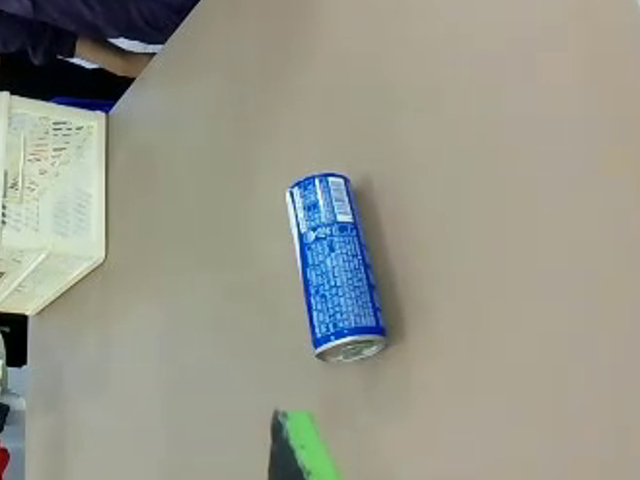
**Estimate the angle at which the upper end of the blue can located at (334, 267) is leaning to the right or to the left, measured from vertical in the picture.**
left by 11°

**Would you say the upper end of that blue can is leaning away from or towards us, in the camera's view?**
away

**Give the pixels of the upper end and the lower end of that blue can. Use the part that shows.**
(315, 175) and (350, 360)

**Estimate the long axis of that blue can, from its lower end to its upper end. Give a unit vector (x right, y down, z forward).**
(-0.18, -0.90, 0.39)

